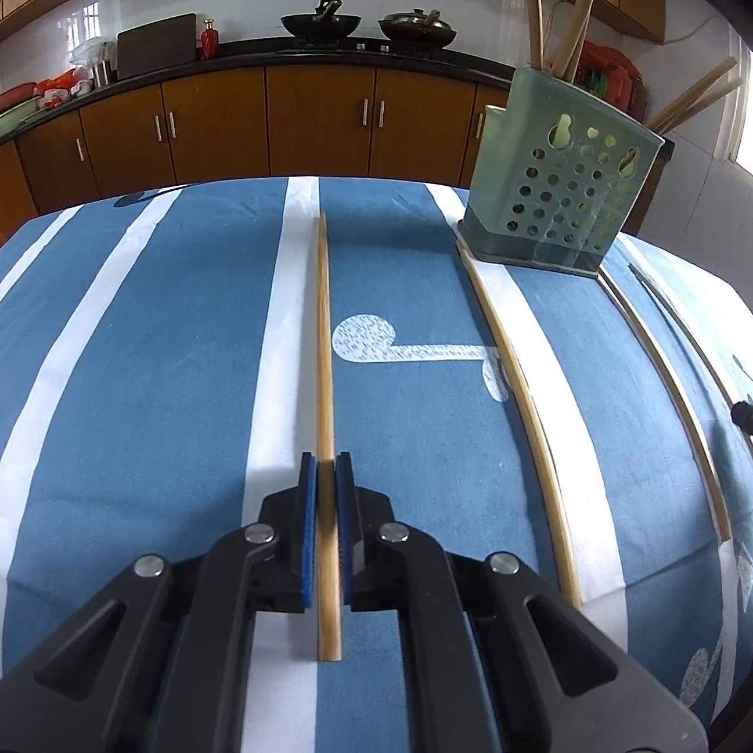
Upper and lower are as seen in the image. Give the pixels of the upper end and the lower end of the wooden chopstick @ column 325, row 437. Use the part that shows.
column 322, row 211 and column 329, row 661
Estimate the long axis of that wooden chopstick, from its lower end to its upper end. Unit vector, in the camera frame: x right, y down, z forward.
x=-0.10, y=-0.77, z=0.63
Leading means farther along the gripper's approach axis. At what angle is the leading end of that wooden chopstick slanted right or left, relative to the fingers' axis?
1° left
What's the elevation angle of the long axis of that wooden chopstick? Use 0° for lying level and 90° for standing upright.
2°
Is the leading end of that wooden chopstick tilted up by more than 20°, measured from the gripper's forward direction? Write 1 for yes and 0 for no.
1
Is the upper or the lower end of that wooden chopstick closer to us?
the lower end
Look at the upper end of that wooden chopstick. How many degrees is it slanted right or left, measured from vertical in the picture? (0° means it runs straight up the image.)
1° left
